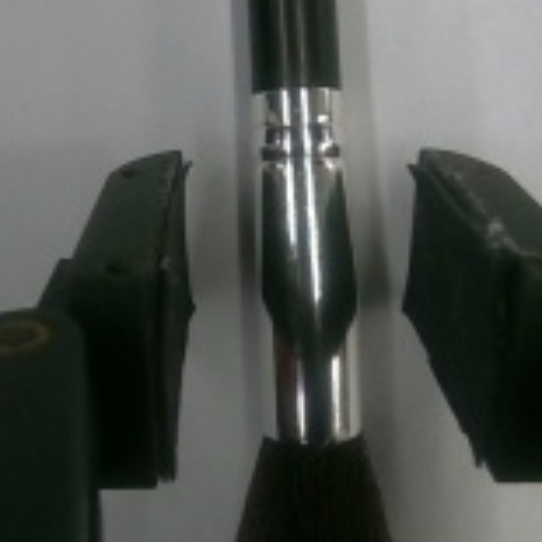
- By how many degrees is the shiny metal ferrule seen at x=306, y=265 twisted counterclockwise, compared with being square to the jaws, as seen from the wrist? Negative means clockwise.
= 5
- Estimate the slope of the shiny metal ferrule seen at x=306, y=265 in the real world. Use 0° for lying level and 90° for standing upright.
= 5 deg
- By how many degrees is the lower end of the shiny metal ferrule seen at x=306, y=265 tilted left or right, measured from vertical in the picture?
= right by 5 deg
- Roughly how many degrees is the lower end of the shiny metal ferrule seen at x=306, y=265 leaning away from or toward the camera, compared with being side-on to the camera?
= away by 1 deg
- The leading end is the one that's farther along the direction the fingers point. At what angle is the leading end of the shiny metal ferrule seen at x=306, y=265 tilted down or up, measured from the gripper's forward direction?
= up by 71 deg
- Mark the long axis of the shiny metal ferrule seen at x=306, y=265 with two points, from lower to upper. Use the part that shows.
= x=321, y=442 and x=291, y=90
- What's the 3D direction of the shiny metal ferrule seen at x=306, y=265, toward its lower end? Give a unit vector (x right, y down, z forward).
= (0.08, 1.00, 0.02)
